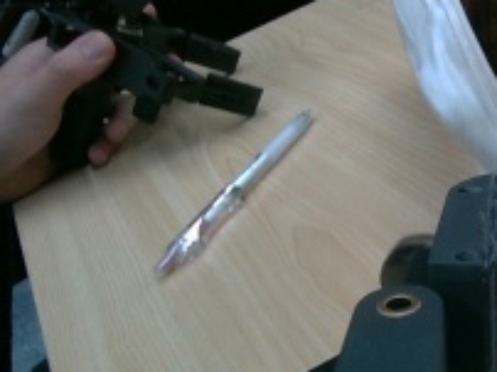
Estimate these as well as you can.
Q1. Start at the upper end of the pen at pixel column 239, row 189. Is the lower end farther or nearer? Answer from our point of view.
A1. Nearer

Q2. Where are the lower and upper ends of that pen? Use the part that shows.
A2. column 158, row 275 and column 311, row 111

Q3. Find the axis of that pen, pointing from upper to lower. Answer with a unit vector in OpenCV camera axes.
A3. (-0.56, 0.68, -0.48)

